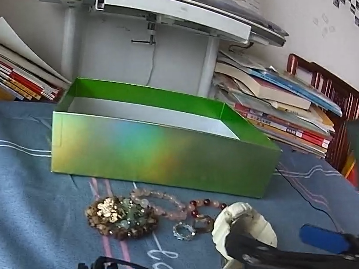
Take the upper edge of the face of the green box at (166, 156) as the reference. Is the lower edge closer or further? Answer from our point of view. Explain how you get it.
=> Normal (right, down, forward): (0.22, 0.39, -0.90)
Result: further
